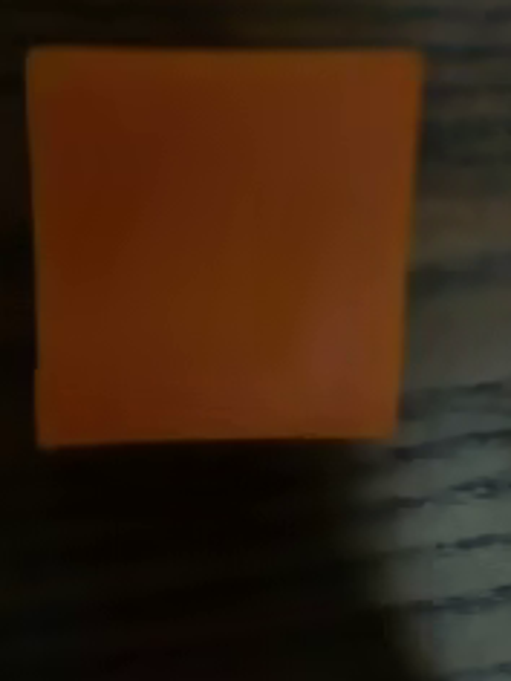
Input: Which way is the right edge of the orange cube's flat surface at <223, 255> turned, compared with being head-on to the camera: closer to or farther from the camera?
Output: farther from the camera
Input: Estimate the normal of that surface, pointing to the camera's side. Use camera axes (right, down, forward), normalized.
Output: [0.20, 0.11, -0.97]
